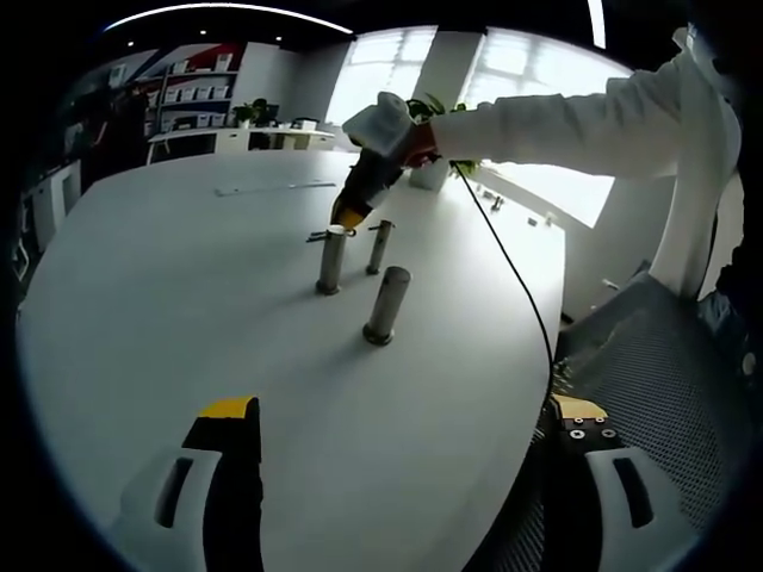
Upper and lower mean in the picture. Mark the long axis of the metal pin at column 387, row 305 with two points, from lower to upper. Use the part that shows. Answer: column 374, row 344 and column 400, row 267
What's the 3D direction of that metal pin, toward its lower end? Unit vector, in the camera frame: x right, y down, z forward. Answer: (-0.24, 0.80, 0.55)
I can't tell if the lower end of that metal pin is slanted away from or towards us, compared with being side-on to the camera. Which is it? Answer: away
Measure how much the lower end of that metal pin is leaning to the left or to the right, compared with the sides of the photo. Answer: 19° left
